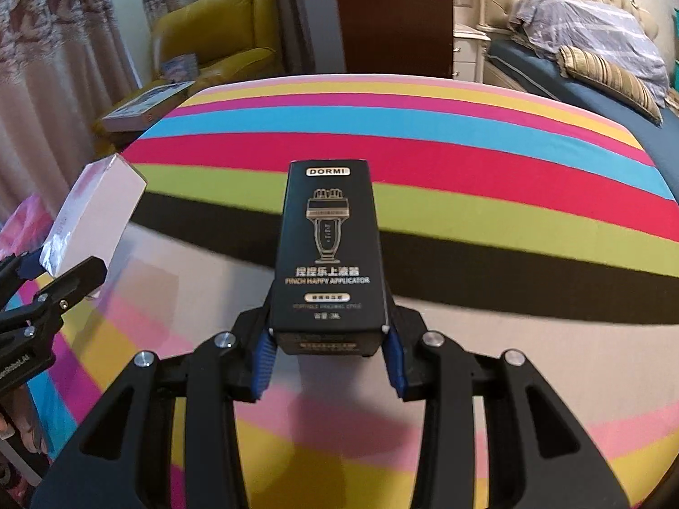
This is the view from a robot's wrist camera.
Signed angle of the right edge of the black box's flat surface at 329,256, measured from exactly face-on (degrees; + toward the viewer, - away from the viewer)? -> 5
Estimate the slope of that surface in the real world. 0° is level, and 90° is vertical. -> 8°.
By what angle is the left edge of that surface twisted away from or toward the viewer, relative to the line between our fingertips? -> 4° away.
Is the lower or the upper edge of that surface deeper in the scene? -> Upper.
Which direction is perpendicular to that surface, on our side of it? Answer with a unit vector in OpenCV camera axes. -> (-0.04, -0.50, -0.87)
